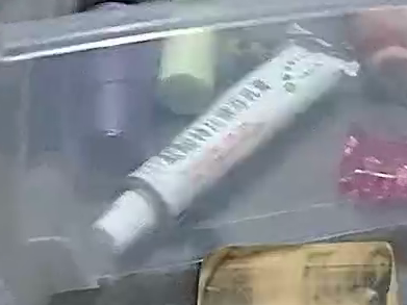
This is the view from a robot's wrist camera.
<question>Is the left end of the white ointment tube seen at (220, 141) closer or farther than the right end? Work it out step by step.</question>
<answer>Ends: left (103, 241); right (338, 42)
Axis, right to left (right, down, forward): x=-0.66, y=0.56, z=0.49
Result: Farther.</answer>
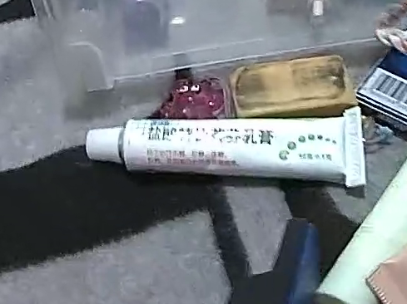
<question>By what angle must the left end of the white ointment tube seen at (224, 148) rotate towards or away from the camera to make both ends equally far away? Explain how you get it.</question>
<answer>Ends: left (86, 145); right (365, 149)
Axis, right to left (right, down, forward): x=-1.00, y=-0.01, z=0.09
Result: Turn it 3 degrees towards the camera.</answer>
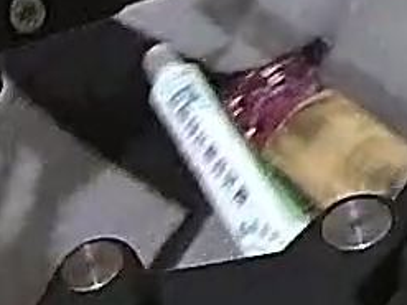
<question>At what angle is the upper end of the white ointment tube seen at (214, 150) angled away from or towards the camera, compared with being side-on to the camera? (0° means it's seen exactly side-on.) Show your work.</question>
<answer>Ends: upper (152, 46); lower (282, 249)
Axis, lower to upper (right, down, forward): x=-0.42, y=-0.65, z=0.63
Result: 40 degrees away.</answer>
